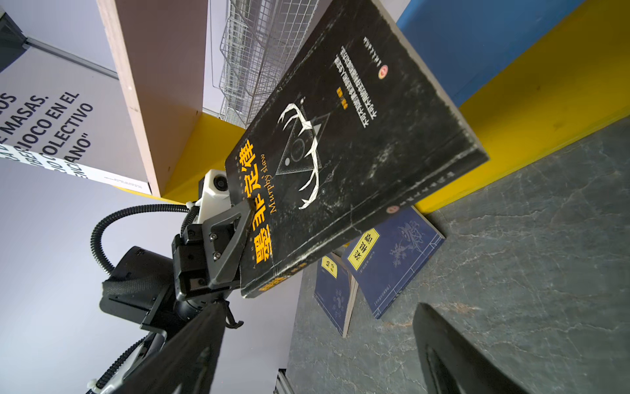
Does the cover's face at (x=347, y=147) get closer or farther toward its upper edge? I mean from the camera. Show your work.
Normal (right, down, forward): [-0.76, -0.12, -0.64]
Result: farther
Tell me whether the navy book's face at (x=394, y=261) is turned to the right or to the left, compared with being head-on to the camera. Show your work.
Normal (right, down, forward): [-0.86, -0.13, -0.50]
Result: to the left
